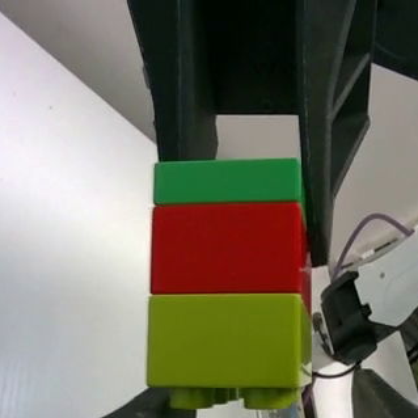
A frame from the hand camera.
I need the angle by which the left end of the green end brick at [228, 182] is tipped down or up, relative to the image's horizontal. 0 degrees
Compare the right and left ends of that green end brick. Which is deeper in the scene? the left end
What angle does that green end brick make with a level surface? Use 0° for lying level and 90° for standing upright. 56 degrees
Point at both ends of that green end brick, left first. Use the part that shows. [152, 182] and [302, 181]
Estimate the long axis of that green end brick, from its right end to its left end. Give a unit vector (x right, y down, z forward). [-0.97, 0.02, 0.22]
